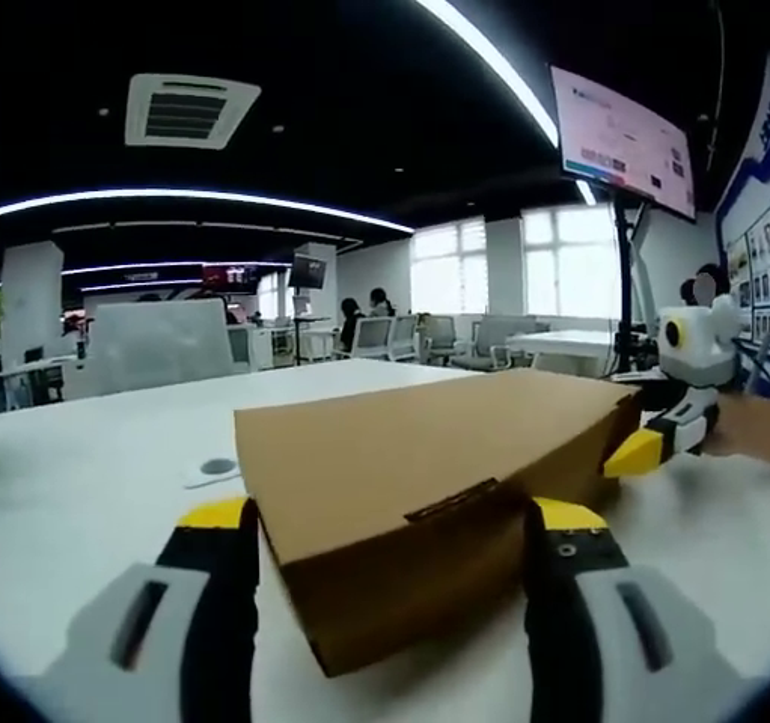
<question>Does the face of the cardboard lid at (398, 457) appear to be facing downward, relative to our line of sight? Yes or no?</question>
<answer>no</answer>
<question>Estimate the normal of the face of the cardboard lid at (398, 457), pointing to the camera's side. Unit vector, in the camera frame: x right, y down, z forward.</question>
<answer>[-0.01, -0.99, -0.15]</answer>
